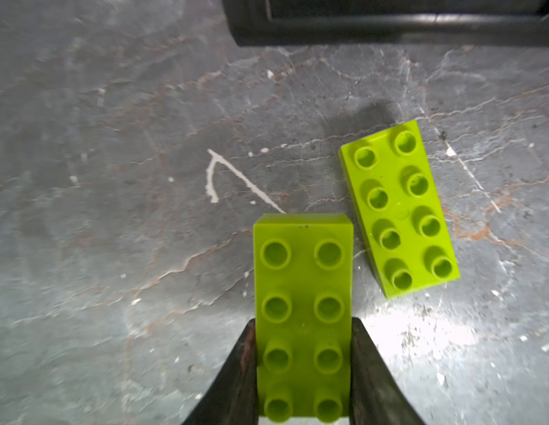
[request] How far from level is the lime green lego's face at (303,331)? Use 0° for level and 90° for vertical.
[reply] 2°.
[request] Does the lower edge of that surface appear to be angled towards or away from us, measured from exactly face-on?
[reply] Away.
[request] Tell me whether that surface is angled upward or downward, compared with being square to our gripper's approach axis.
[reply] Up.
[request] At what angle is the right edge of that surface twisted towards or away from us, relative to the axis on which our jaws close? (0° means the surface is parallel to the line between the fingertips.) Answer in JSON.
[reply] {"direction": "towards", "degrees": 2}
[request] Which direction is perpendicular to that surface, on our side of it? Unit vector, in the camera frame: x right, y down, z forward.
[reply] x=-0.15, y=0.12, z=-0.98
